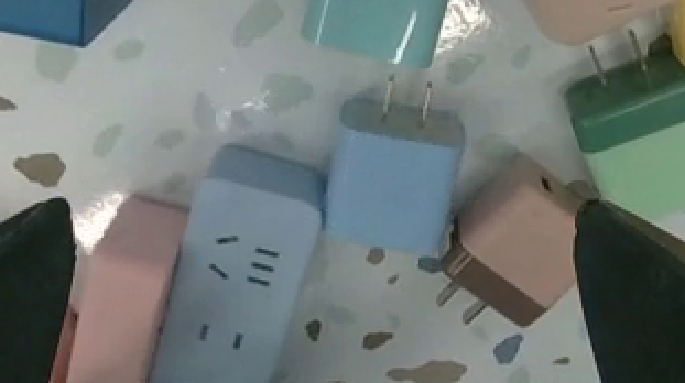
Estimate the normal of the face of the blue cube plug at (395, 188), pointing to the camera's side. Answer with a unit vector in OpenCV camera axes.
[-0.08, 0.47, -0.88]
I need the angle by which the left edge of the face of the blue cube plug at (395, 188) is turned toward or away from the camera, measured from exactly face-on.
away by 1 degree
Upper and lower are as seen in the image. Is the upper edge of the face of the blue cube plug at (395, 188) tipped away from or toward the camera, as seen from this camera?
toward
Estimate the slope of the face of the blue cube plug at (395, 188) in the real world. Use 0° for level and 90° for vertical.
1 degree
